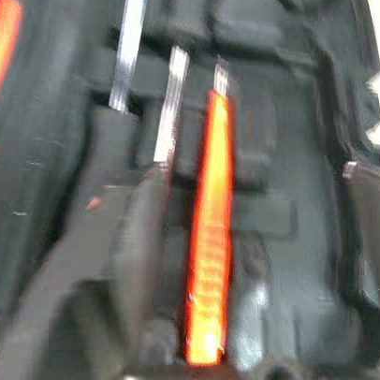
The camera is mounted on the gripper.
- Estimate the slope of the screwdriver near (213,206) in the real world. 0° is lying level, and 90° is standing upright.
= 2 degrees.
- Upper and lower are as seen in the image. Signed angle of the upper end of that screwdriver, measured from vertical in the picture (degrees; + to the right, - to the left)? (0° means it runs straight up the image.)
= 4
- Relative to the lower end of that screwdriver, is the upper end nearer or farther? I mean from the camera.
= Farther.
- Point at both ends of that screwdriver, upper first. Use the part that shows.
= (223,62) and (201,364)
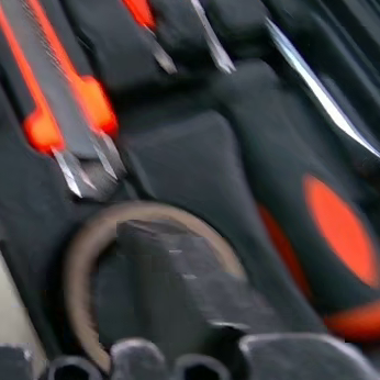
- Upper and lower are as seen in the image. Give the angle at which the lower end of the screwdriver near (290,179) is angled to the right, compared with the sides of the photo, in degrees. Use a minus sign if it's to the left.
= 28
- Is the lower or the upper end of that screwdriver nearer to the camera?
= The lower end.
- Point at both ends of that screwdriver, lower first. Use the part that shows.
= (374,339) and (215,36)
